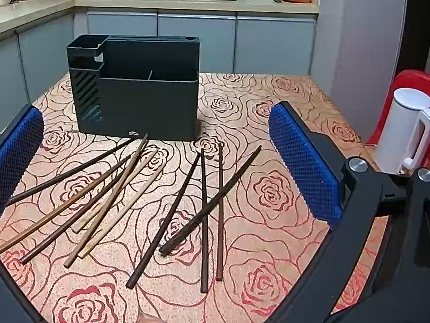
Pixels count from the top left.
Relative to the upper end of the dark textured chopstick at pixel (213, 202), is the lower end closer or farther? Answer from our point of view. closer
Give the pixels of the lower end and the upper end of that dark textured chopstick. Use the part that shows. (160, 253) and (260, 146)
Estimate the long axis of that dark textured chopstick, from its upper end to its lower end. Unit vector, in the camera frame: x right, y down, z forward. x=-0.50, y=0.50, z=-0.71
